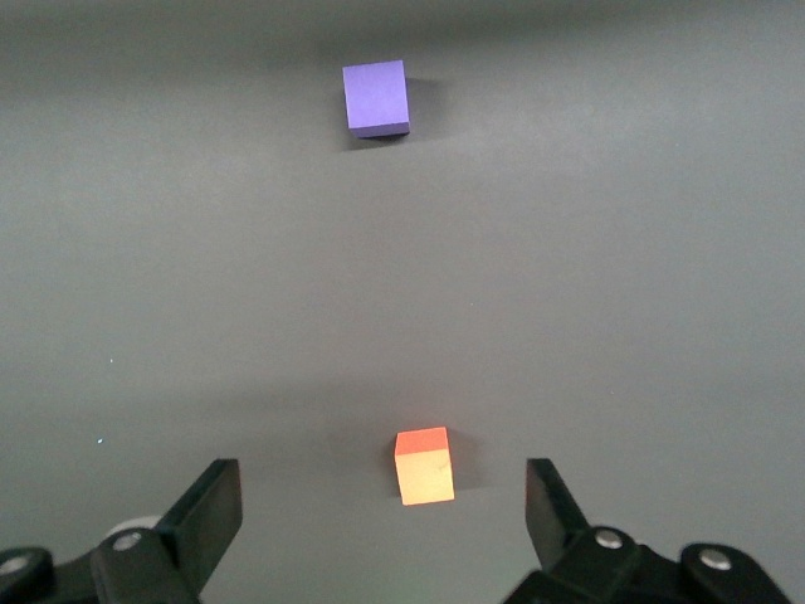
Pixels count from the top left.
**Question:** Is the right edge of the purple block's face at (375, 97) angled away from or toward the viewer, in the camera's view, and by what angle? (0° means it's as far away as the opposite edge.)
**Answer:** 7° toward the viewer

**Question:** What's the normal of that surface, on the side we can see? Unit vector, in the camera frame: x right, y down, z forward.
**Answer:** x=-0.06, y=0.19, z=-0.98

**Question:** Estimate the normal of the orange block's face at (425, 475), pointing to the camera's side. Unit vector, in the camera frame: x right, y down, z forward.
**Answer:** x=-0.04, y=0.14, z=-0.99

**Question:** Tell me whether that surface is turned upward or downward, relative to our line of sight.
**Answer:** downward

